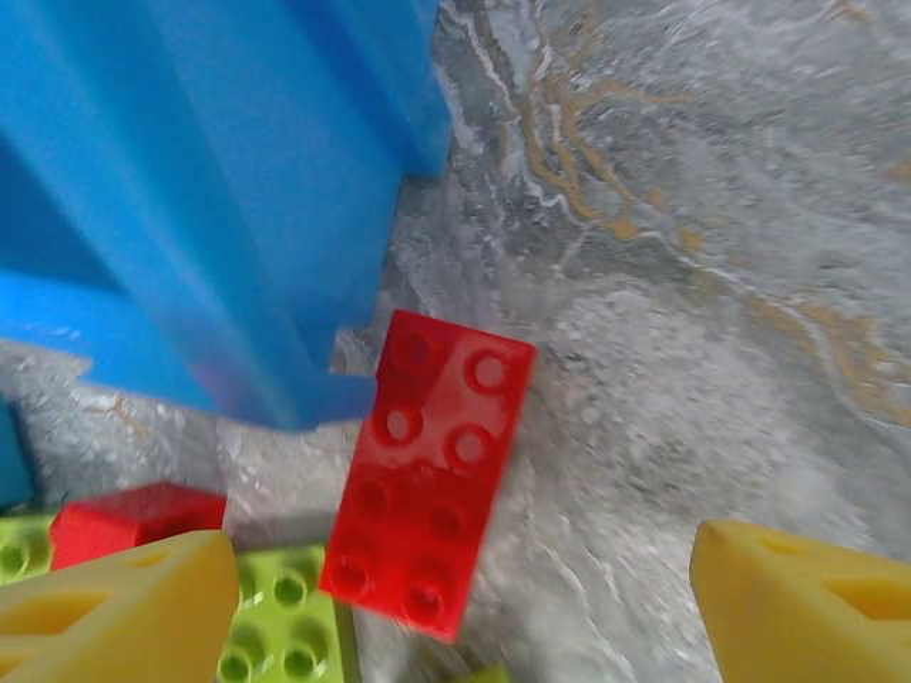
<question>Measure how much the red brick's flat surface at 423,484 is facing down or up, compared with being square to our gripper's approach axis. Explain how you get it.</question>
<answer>Normal (right, down, forward): x=-0.15, y=-0.04, z=-0.99
Fingers: x=0.00, y=-0.43, z=0.91
Result: 28 degrees up</answer>
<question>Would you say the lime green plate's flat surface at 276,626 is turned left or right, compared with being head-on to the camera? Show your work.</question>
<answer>Normal (right, down, forward): x=-0.18, y=-0.07, z=-0.98
Result: Left</answer>
